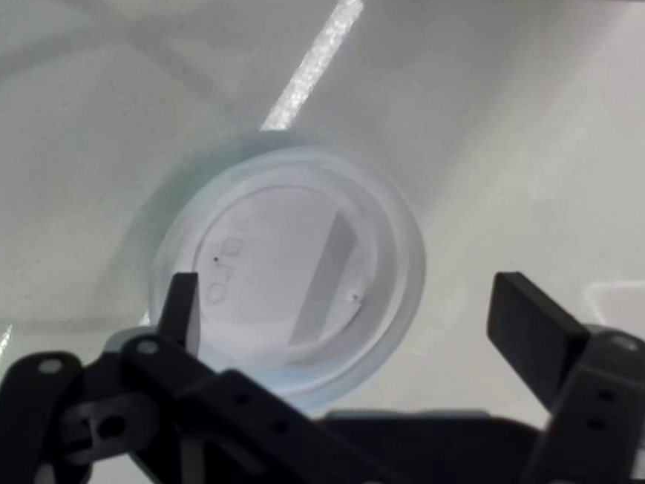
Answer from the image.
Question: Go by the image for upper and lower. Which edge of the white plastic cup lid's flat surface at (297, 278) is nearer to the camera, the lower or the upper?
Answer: The upper edge.

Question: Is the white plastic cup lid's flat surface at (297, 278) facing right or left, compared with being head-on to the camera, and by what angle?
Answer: 21° right.

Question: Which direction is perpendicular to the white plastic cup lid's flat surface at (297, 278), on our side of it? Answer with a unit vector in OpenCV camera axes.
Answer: (0.37, 0.33, -0.87)

